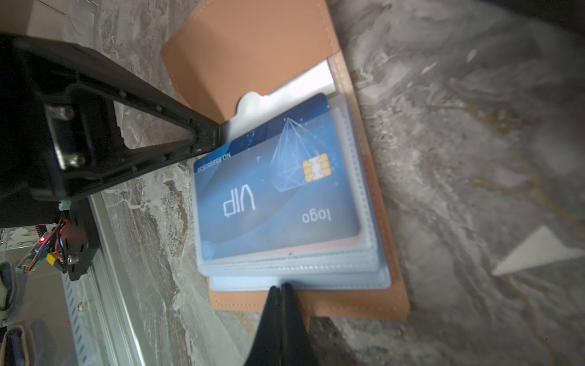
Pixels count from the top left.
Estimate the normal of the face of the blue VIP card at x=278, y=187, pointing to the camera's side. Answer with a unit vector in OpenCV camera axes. (-0.47, -0.08, -0.88)
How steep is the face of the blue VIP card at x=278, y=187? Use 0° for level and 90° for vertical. 2 degrees
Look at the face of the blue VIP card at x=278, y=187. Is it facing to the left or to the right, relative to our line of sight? To the left
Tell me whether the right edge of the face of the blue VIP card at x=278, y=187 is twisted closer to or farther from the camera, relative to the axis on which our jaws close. Closer to the camera
